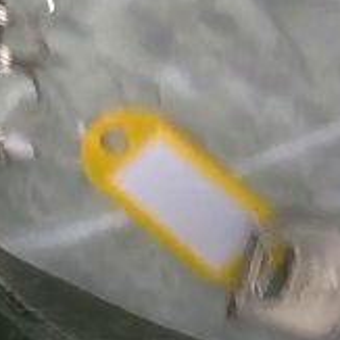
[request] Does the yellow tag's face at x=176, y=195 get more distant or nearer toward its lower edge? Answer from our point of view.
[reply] More distant.
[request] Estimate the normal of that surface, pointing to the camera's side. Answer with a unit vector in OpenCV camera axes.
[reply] [0.01, 0.17, -0.99]
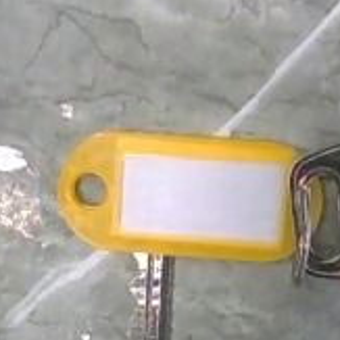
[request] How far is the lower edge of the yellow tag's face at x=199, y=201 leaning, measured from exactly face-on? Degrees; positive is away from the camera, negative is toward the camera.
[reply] 6
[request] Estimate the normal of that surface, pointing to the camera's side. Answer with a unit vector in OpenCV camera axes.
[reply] [-0.06, 0.08, -1.00]
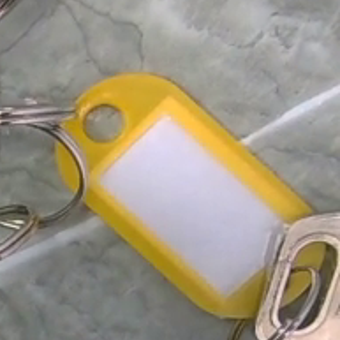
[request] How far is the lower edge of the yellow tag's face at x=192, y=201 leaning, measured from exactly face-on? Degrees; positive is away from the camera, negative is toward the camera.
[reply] 8
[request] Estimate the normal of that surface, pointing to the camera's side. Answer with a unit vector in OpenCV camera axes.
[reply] [0.16, 0.09, -0.98]
